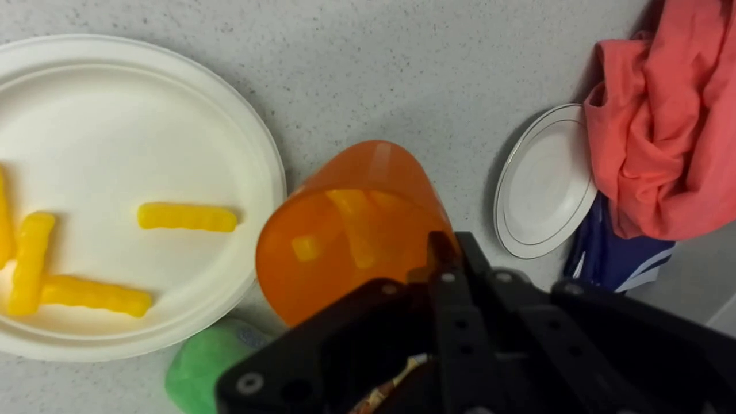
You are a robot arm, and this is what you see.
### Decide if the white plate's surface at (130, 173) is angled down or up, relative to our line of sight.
Down.

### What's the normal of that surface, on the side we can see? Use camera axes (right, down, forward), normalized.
x=0.52, y=0.37, z=-0.77

